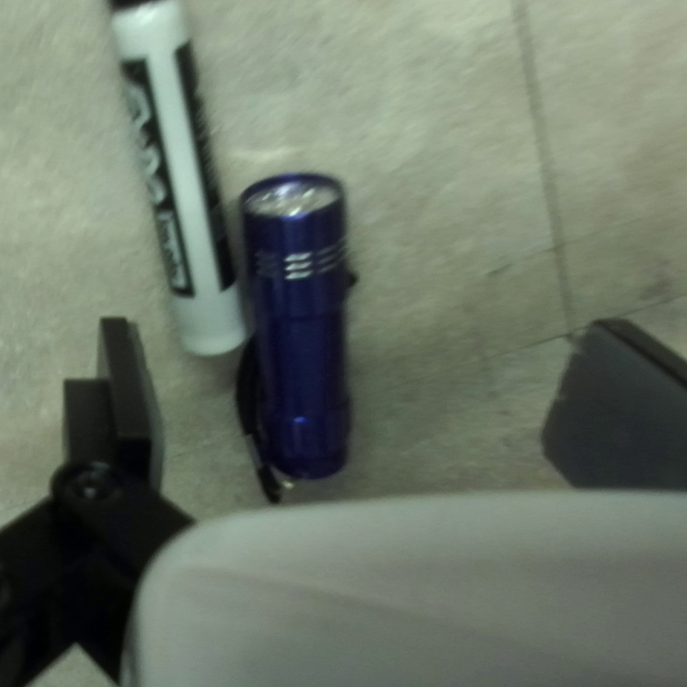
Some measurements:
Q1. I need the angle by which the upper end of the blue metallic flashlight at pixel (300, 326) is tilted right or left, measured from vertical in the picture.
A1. 2 degrees left

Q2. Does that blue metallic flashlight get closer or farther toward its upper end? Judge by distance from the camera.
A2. closer

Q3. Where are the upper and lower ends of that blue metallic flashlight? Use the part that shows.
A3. (295, 174) and (304, 478)

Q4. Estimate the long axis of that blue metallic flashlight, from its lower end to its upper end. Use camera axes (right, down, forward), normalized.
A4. [0.01, -0.80, -0.59]

